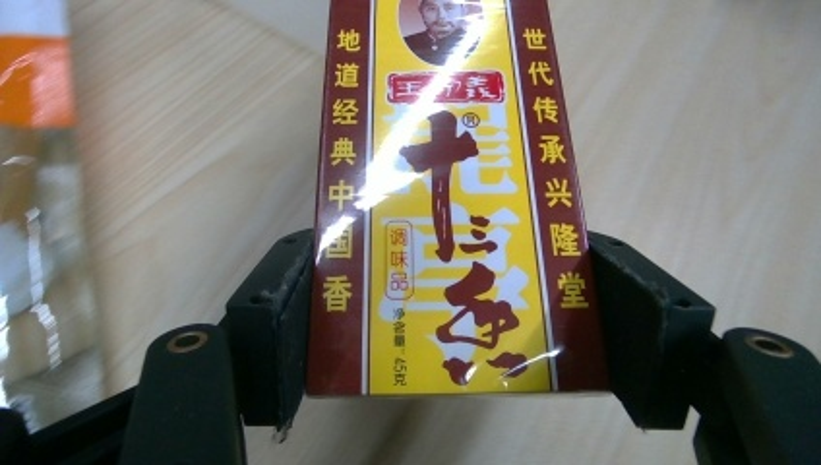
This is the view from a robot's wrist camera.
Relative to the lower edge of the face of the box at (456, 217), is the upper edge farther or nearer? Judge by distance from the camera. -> farther
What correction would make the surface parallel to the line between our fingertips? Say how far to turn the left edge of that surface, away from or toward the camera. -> turn it away from the camera by 1°
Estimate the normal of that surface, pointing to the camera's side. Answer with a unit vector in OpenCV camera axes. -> (0.01, -0.34, -0.94)
